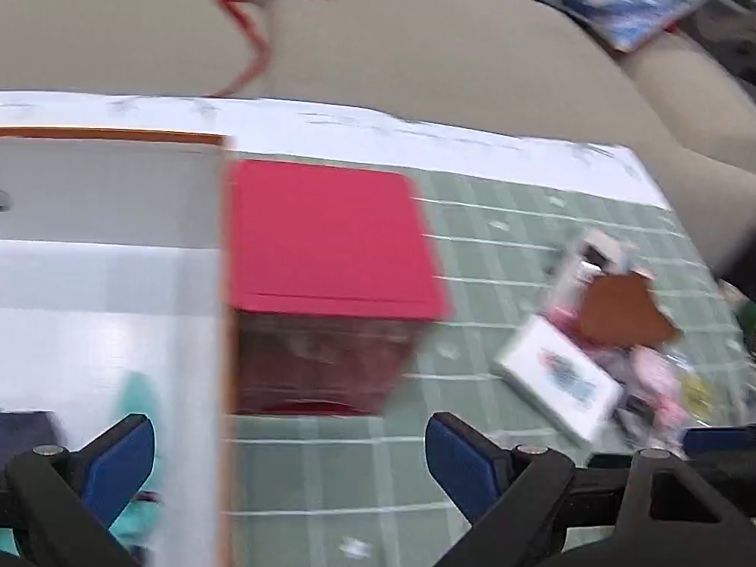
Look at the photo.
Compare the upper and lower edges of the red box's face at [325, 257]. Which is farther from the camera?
Upper.
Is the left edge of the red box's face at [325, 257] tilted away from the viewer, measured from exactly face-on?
No.
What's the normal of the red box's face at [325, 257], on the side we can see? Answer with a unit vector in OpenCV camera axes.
x=0.28, y=-0.61, z=-0.74
